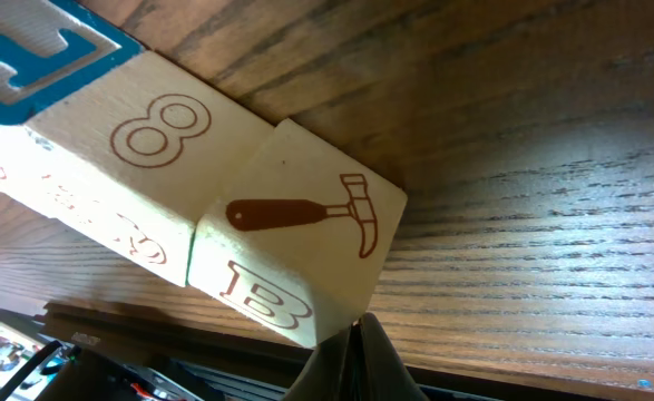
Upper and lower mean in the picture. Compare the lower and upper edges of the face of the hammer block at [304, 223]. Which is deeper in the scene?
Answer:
Upper
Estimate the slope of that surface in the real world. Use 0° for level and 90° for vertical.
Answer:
80°
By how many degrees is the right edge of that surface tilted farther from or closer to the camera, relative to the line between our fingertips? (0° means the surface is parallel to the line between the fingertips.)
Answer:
Farther by 19°
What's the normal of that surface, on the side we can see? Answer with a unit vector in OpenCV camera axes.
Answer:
[0.25, -0.39, -0.89]
